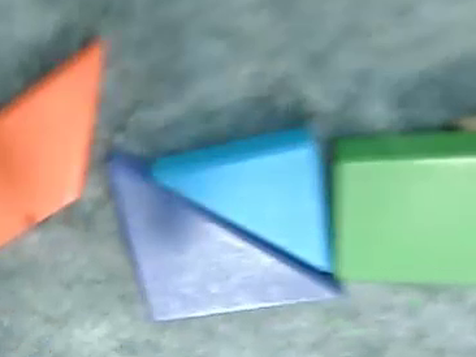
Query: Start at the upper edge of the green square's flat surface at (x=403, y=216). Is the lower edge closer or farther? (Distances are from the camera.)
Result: farther
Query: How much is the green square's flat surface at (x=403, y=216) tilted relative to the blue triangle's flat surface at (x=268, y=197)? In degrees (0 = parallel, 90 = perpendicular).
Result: 11°
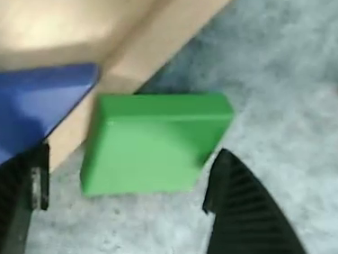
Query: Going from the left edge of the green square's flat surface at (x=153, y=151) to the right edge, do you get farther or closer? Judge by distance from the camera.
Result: farther
